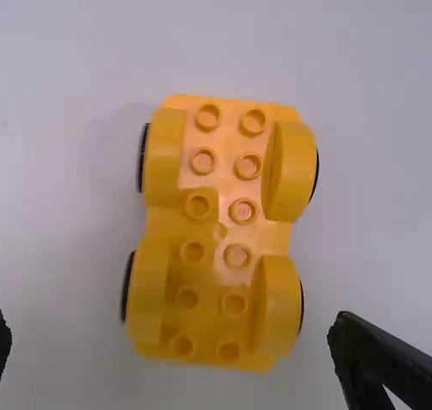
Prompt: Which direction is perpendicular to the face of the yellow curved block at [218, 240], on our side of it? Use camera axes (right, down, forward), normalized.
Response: [0.11, -0.05, -0.99]

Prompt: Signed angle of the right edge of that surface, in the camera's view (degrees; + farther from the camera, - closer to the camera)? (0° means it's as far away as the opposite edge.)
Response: 7

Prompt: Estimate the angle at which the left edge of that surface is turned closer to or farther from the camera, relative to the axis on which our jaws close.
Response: 2° farther from the camera

